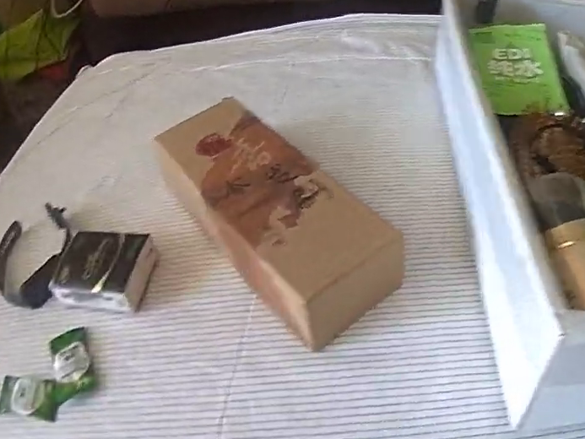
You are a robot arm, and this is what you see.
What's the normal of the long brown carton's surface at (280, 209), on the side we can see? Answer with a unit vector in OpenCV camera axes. [-0.14, -0.71, -0.69]
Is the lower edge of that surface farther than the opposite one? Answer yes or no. No.
